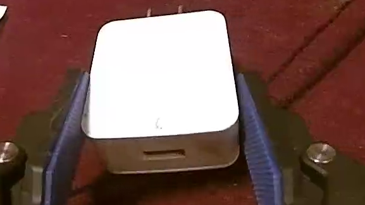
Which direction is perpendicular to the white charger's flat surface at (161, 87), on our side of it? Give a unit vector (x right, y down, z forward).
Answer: [-0.11, -0.49, -0.86]
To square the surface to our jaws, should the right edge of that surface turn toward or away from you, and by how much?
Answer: turn it 9° away from me
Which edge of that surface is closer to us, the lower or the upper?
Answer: the lower edge
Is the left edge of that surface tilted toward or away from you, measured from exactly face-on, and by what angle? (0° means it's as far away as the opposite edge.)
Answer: 10° away from me
